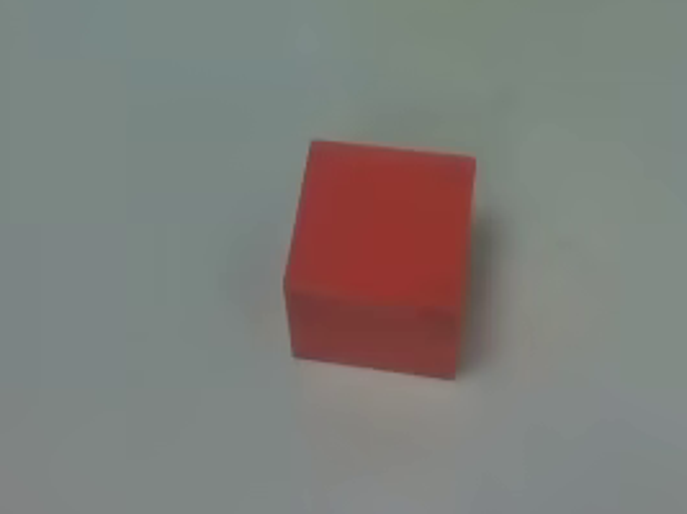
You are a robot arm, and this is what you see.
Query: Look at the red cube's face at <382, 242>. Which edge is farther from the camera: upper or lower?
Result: The upper edge
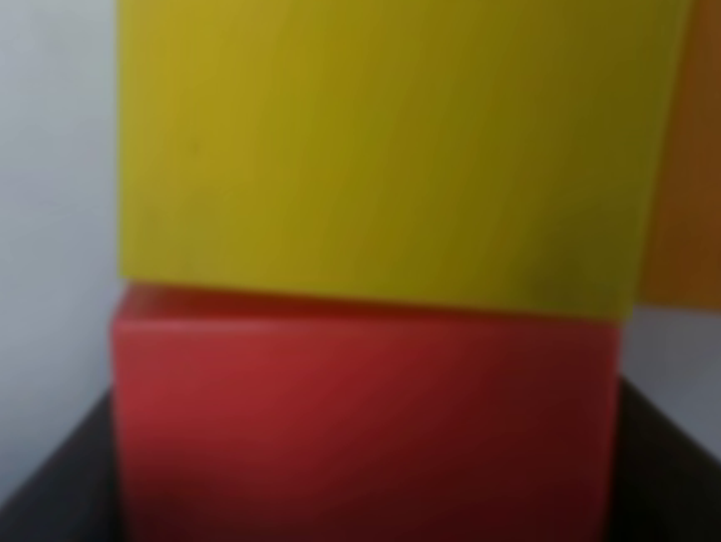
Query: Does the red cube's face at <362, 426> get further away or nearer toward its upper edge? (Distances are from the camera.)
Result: Nearer
